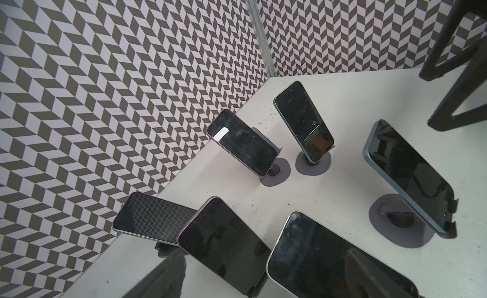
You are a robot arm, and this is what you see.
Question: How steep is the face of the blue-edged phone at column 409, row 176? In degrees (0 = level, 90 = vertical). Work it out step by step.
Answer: Normal (right, down, forward): (0.22, -0.35, -0.91)
Up: (-0.40, -0.70, -0.59)
Result: 46 degrees

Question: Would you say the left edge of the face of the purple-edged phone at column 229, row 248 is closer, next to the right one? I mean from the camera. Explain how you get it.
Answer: Normal (right, down, forward): (0.50, -0.04, -0.87)
Result: yes

